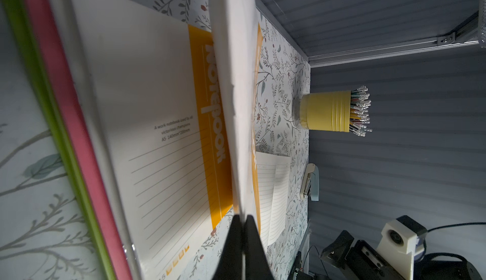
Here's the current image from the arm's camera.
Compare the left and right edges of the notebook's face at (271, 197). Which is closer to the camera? left
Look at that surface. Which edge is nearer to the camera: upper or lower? upper
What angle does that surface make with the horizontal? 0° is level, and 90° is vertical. 2 degrees
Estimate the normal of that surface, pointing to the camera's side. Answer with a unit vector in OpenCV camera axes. (0.83, 0.09, -0.56)
